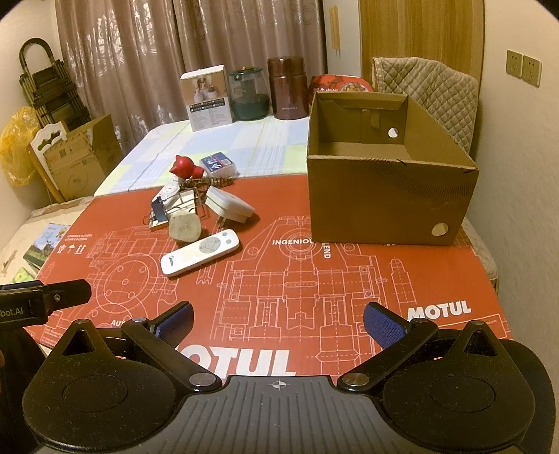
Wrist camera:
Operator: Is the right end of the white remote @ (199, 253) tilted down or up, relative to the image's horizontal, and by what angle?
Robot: up by 24 degrees
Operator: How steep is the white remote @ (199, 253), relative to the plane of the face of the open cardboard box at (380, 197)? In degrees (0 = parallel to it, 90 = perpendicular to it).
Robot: 38 degrees
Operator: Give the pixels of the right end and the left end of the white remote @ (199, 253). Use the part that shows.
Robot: (237, 236) and (161, 270)
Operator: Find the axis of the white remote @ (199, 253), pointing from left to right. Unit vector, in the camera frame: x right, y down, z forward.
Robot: (0.87, -0.39, 0.30)
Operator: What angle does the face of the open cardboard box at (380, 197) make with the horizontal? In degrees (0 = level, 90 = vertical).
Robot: 88 degrees
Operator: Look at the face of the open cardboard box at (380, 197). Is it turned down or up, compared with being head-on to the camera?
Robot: down
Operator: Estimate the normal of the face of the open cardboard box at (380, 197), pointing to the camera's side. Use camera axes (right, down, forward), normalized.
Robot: (-0.16, 0.70, -0.70)
